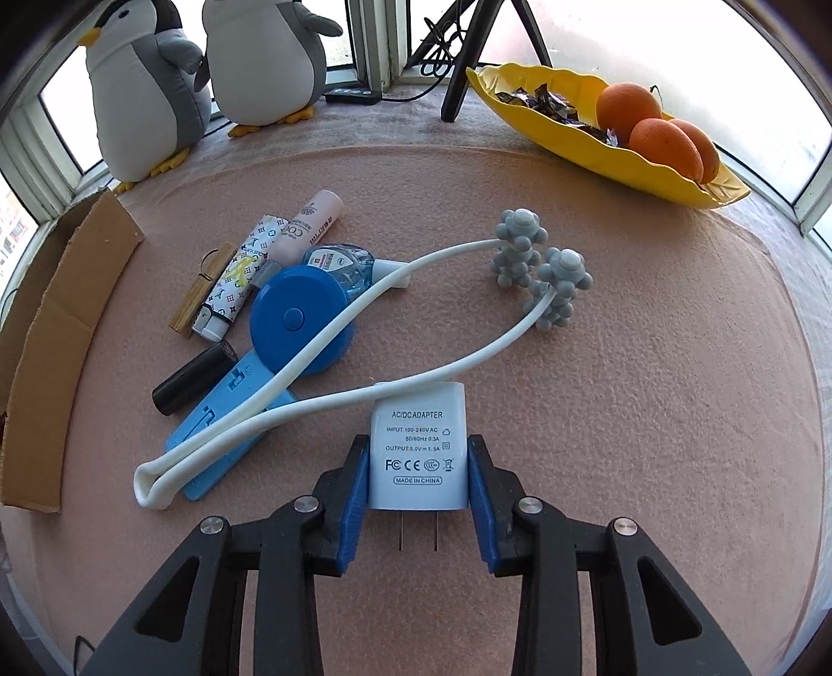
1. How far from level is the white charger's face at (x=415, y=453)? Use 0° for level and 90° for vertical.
3 deg
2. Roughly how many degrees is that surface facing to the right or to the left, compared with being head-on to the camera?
Left by 3 deg
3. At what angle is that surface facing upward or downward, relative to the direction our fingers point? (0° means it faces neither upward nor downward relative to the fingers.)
Up by 39 deg
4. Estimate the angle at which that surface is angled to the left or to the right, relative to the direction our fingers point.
Left by 4 deg
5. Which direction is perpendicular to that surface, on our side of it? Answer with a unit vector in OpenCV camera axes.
[-0.05, -0.48, -0.88]
